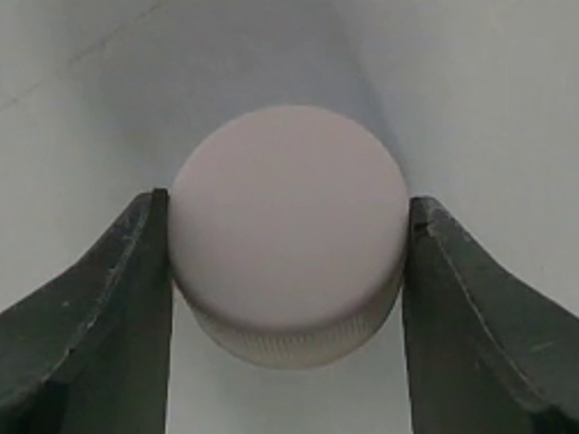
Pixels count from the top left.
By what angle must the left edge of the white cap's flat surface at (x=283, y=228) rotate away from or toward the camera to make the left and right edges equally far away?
Turn it 3° toward the camera.

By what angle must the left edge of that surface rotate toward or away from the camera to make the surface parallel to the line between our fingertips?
Turn it 1° toward the camera.

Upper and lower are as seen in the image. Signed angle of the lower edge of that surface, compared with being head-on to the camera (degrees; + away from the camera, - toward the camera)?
-14

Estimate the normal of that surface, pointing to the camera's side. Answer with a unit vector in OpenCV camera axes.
[-0.04, -0.26, -0.97]

